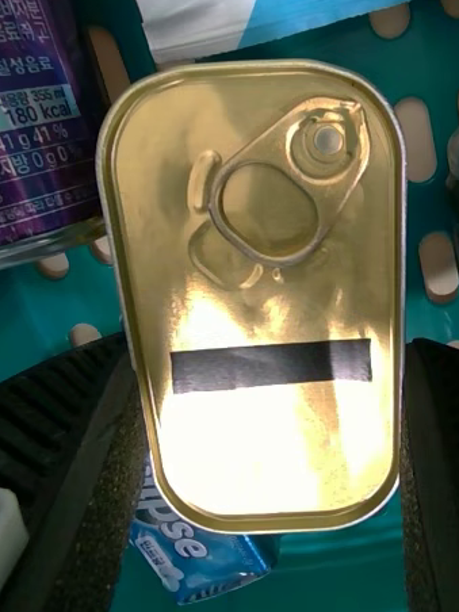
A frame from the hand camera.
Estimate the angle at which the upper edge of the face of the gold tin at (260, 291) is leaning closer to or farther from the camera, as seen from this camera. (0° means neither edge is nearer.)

16° closer

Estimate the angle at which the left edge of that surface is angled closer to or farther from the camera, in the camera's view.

5° farther

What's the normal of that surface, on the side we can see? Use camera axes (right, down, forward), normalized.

[-0.13, 0.30, -0.94]

